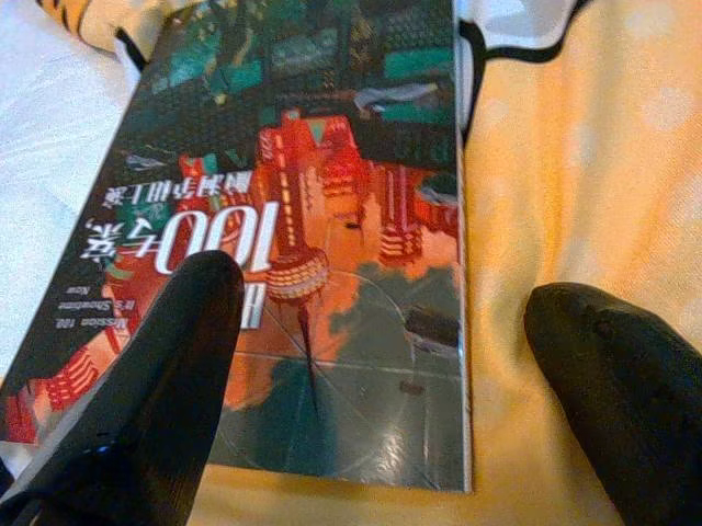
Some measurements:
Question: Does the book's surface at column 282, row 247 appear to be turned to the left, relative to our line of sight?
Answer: Yes

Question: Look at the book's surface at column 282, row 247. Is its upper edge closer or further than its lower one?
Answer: Further

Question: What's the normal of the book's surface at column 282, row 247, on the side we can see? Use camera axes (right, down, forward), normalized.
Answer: (-0.30, -0.42, -0.86)

